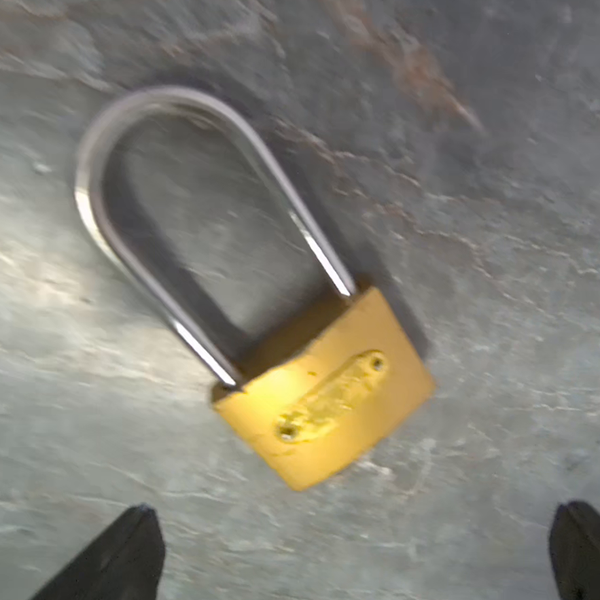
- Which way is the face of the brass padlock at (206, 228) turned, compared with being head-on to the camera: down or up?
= Down
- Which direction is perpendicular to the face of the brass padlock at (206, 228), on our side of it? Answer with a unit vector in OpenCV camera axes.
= [0.21, 0.46, -0.86]
